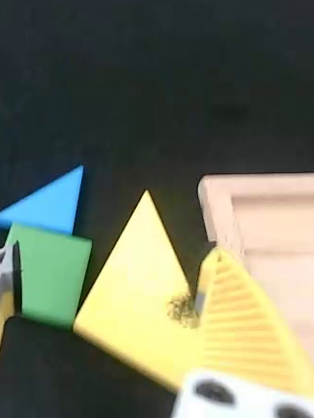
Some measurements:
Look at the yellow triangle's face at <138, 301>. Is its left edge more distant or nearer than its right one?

nearer

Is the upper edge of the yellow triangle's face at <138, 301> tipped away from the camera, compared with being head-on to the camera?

yes

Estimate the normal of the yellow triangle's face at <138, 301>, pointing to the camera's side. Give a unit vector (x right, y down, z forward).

(0.25, -0.44, -0.86)

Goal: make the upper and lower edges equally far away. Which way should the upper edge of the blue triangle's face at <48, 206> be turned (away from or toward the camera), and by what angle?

turn it toward the camera by 27 deg

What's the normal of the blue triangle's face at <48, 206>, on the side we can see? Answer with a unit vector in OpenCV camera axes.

(0.24, -0.45, -0.86)

